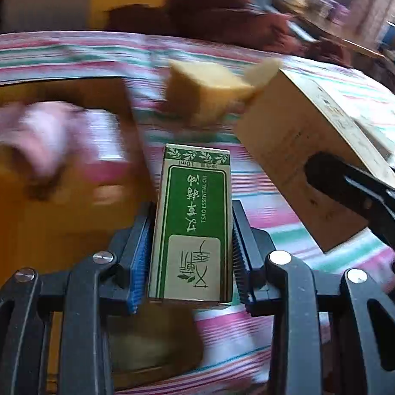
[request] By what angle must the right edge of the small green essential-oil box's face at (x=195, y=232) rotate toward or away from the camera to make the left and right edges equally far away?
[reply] Turn it 7° toward the camera
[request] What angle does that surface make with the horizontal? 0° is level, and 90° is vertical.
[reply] 11°
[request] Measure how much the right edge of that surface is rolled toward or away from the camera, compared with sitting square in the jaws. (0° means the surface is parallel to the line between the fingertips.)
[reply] 5° away
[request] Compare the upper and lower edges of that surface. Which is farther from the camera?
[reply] Upper
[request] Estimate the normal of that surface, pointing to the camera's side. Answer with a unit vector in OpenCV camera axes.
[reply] [0.12, -0.40, -0.91]
